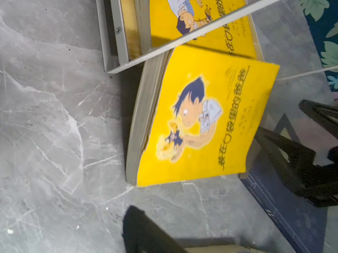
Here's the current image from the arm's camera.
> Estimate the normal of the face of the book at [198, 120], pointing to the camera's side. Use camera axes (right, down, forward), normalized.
x=0.81, y=0.26, z=-0.53
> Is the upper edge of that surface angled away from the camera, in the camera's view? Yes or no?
no
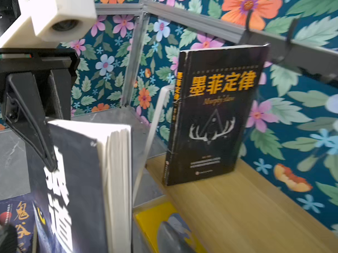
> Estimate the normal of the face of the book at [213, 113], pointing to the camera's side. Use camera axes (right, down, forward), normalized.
x=0.58, y=0.38, z=-0.72
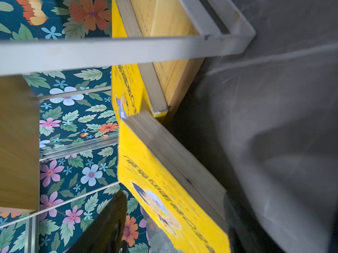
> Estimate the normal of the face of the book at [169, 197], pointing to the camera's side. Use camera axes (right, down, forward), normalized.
x=-0.63, y=0.53, z=-0.57
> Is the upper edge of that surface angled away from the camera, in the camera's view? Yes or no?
no
